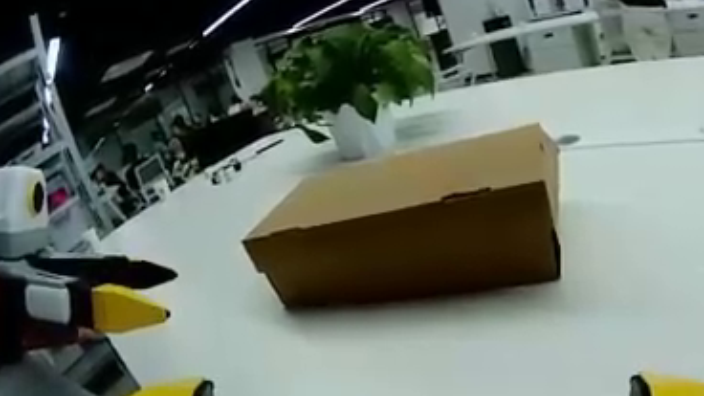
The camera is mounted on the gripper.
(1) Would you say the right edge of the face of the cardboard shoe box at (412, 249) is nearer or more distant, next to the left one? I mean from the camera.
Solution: nearer
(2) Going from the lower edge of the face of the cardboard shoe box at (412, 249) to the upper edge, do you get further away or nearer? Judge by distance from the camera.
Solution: nearer
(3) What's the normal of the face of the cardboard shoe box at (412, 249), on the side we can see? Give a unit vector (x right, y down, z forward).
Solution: x=-0.37, y=0.48, z=-0.80
